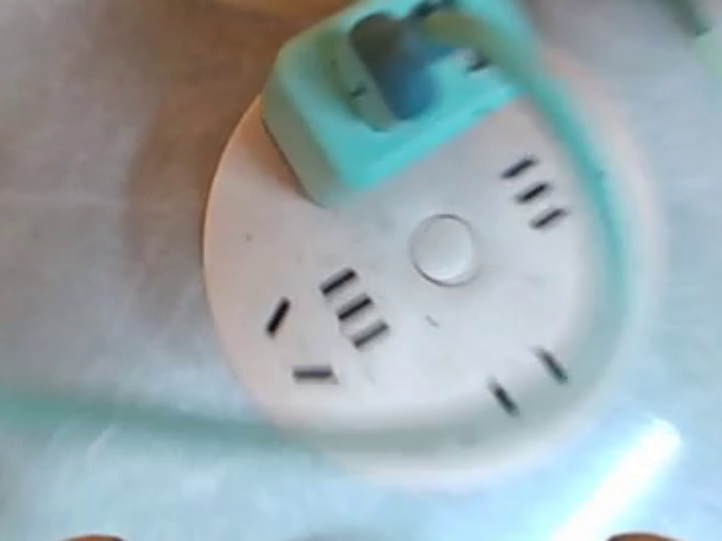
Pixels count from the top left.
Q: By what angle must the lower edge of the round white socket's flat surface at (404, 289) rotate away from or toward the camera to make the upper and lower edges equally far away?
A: Turn it 2 degrees toward the camera.
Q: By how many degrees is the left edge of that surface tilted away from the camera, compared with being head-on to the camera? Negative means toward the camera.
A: -11
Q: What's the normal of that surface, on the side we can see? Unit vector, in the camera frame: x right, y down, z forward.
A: [0.15, 0.02, -0.99]
